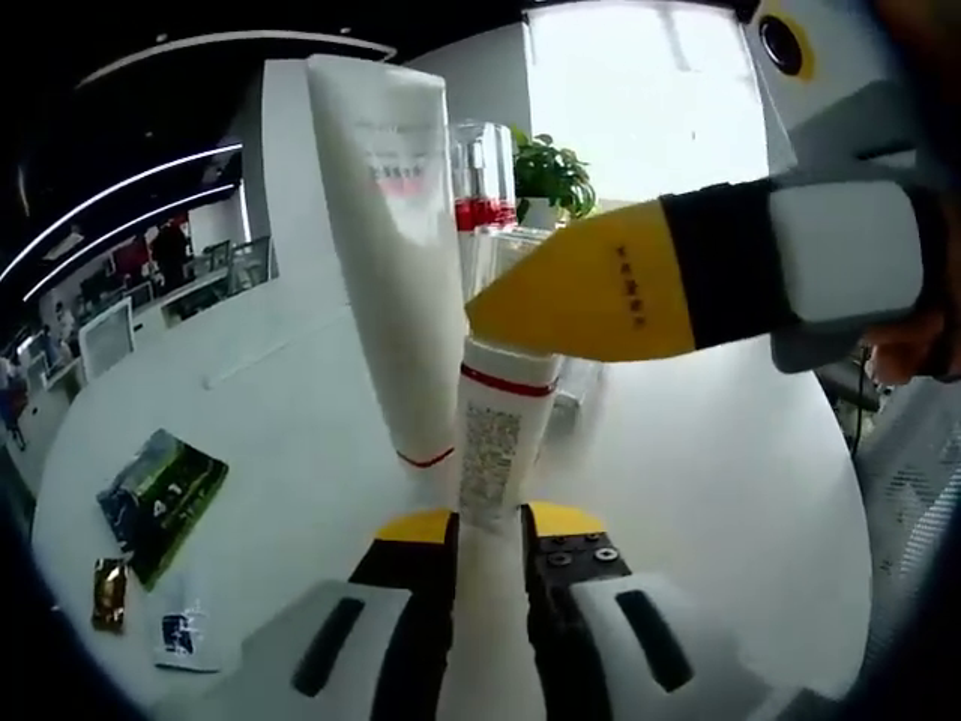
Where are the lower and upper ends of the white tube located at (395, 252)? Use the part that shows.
(436, 465) and (380, 43)

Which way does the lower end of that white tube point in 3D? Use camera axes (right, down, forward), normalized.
(0.09, 0.90, 0.43)

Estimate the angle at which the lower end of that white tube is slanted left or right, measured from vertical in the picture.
7° right

